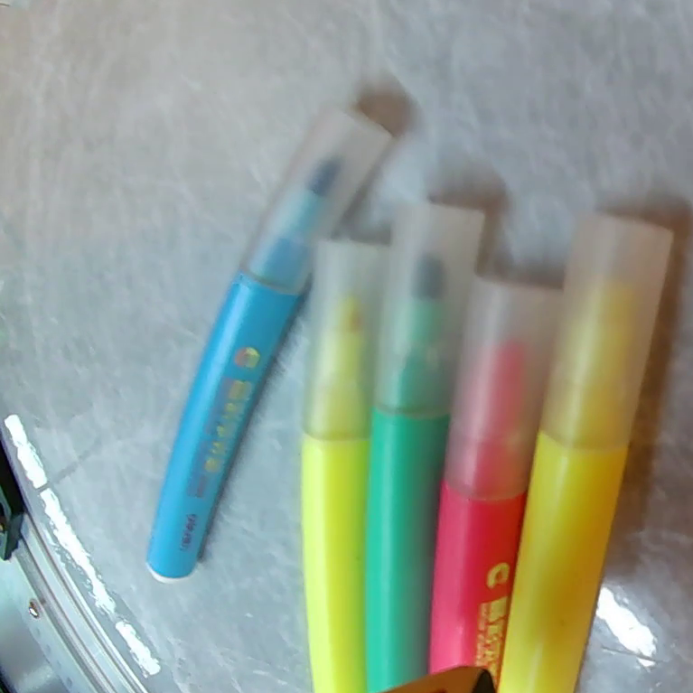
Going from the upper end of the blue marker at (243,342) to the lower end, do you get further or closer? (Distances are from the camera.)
Further
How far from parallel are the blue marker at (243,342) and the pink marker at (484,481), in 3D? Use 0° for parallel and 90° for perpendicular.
26°
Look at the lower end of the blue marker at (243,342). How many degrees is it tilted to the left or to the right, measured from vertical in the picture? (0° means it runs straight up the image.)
To the left by 22°
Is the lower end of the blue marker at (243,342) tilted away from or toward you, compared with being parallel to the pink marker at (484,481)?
Away from me
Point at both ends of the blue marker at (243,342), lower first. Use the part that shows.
(167,582) and (359,115)
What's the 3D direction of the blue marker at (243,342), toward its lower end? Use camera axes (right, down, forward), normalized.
(-0.44, 0.81, 0.40)
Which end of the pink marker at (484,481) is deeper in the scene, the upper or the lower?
The lower end
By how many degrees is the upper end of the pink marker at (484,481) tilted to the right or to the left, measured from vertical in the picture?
To the right by 8°
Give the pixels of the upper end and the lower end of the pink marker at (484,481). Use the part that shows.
(515,283) and (461,676)
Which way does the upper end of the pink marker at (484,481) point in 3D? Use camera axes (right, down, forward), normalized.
(0.12, -0.98, -0.14)
